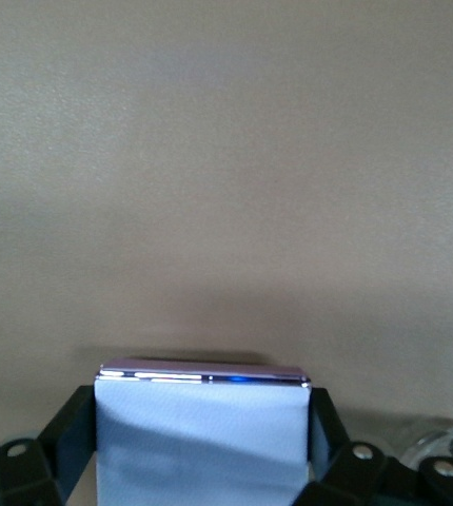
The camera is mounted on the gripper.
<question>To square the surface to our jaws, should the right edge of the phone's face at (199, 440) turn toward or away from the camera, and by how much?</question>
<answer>Turn it away from the camera by 3 degrees</answer>
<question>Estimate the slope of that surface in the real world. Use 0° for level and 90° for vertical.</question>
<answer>2 degrees</answer>
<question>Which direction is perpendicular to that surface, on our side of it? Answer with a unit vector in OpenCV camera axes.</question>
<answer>(-0.06, 0.07, -1.00)</answer>
